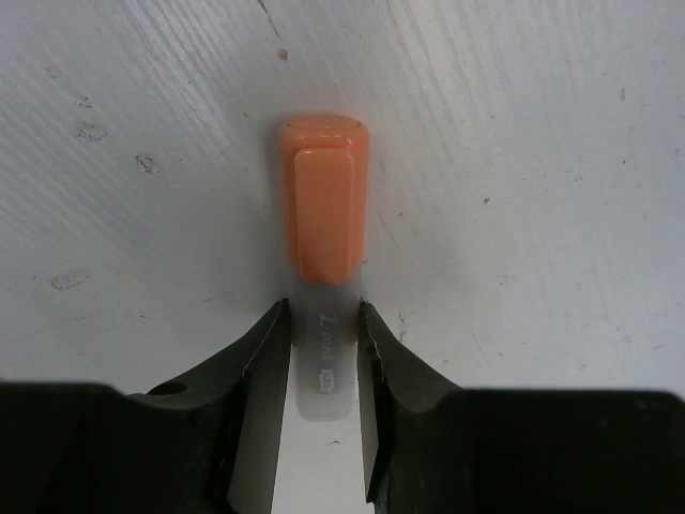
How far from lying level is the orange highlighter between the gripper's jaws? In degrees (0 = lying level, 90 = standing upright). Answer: 3 degrees
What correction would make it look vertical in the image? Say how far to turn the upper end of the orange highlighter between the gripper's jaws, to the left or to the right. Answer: Turn it left by 1 degree
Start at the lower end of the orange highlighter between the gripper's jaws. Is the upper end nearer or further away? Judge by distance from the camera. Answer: Nearer
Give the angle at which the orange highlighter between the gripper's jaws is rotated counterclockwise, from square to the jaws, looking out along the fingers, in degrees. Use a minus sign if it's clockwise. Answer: -2
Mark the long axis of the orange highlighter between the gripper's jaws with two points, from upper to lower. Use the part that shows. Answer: (x=326, y=115) and (x=322, y=420)
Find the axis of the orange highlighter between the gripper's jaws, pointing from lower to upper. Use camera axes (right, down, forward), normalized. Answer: [0.04, -0.79, -0.61]
